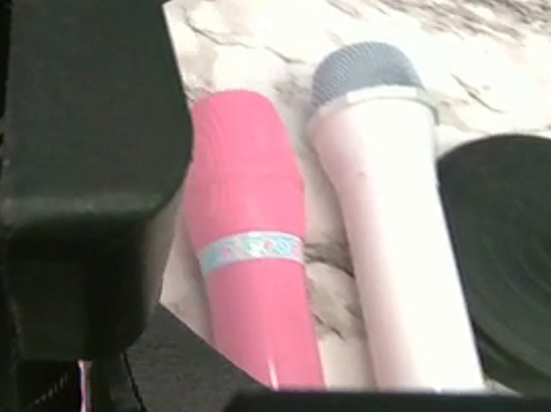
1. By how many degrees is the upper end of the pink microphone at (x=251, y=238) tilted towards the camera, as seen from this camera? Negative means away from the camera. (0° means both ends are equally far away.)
-18
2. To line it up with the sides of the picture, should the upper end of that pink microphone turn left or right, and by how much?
turn it right by 5 deg
